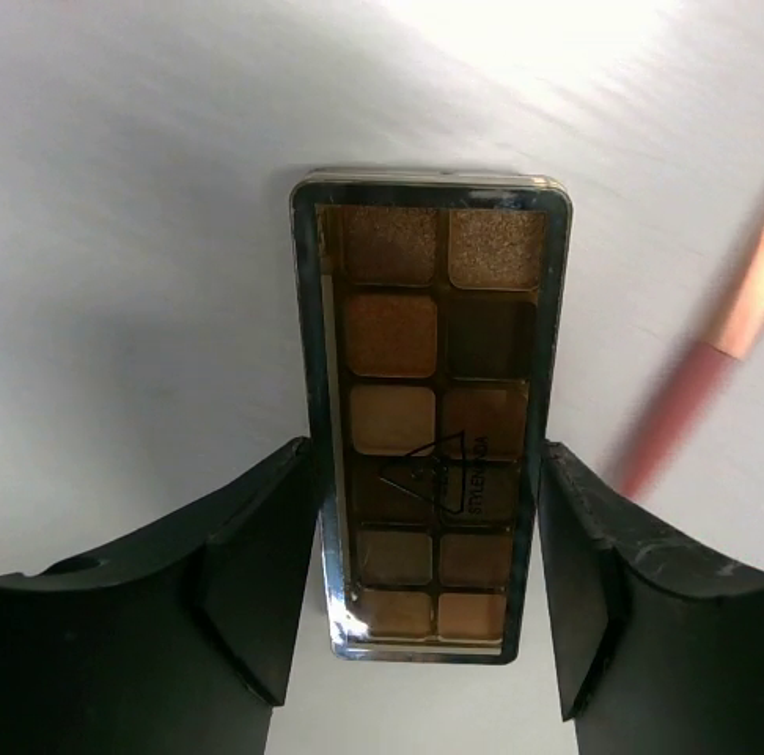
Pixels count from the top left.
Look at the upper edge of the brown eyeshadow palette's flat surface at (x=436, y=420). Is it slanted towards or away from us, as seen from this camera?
Towards
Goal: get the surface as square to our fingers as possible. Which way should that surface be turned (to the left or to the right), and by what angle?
Turn it 3° left
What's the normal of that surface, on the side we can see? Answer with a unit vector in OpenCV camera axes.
x=-0.06, y=0.42, z=-0.91
